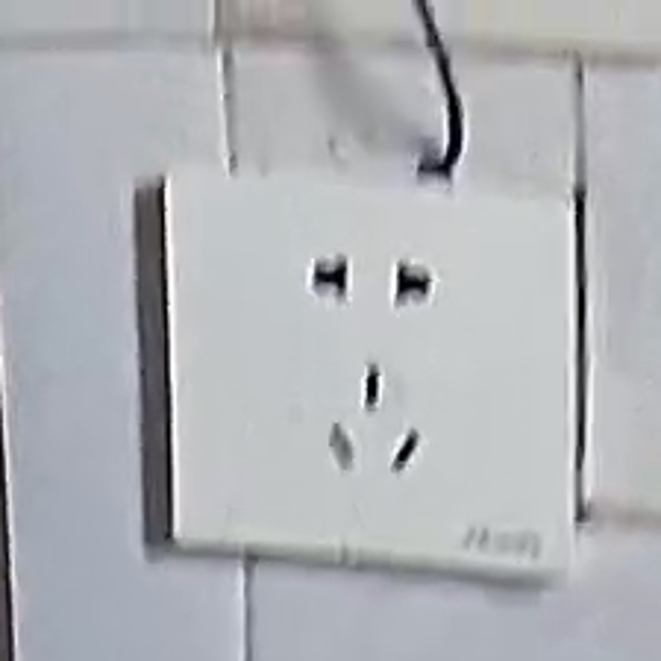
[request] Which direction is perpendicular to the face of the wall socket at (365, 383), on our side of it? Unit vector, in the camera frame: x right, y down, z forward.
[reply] x=-0.11, y=-0.11, z=-0.99
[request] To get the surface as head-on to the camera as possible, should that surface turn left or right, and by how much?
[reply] turn it right by 6 degrees
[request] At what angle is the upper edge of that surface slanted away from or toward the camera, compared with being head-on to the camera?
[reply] away by 5 degrees
